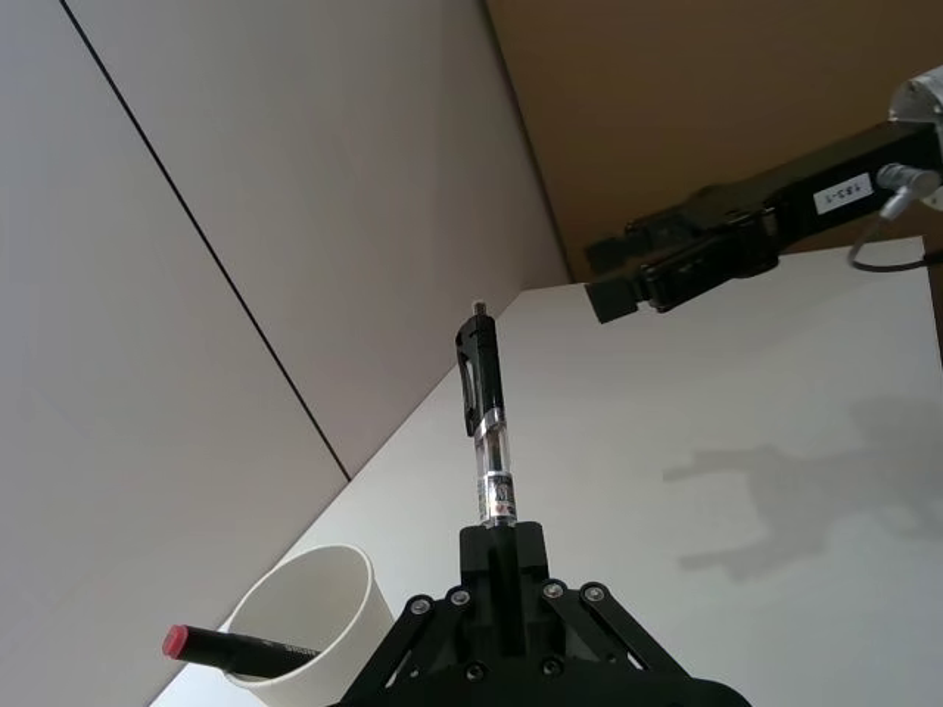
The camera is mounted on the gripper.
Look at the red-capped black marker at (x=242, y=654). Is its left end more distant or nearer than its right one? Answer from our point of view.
nearer
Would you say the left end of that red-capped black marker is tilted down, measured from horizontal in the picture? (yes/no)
no
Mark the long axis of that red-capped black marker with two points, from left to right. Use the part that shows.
(x=164, y=642) and (x=315, y=666)
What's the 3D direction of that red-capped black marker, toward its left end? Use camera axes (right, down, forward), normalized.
x=-0.74, y=-0.42, z=-0.52
